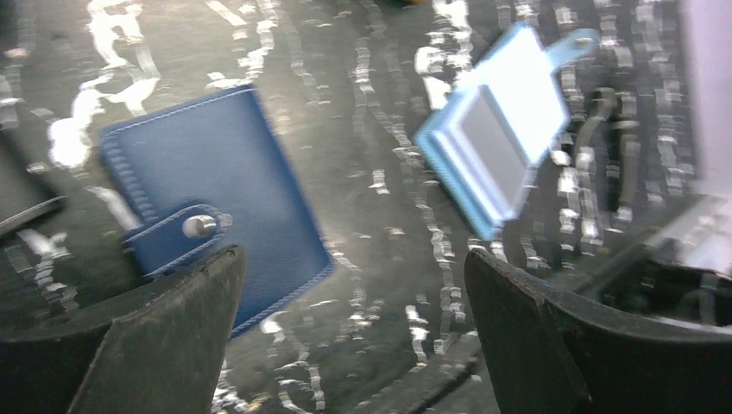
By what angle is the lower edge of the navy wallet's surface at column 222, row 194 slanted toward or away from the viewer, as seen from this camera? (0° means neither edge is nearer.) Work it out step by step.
Normal (right, down, forward): x=0.60, y=-0.06, z=-0.80
Result: 5 deg toward
